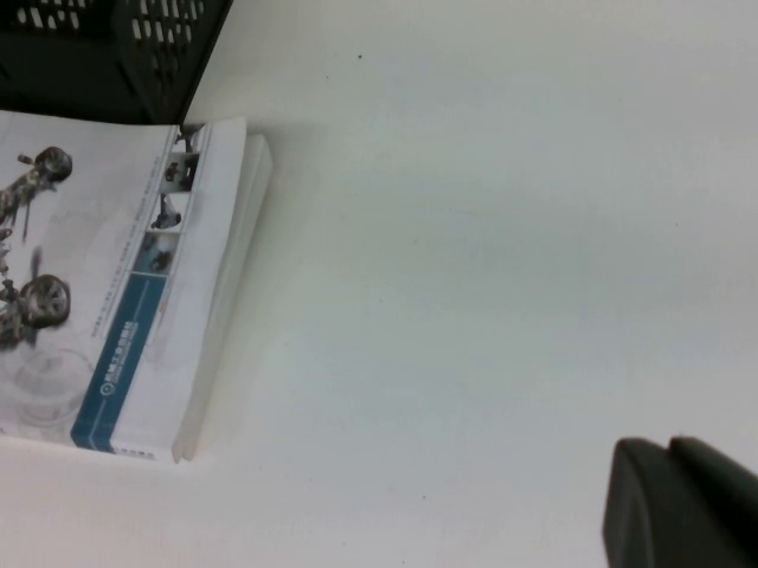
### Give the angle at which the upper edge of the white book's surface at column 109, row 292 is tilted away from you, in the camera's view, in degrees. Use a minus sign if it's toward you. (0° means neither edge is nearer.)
27

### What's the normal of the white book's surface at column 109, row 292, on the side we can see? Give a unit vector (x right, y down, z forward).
[-0.07, -0.43, -0.90]

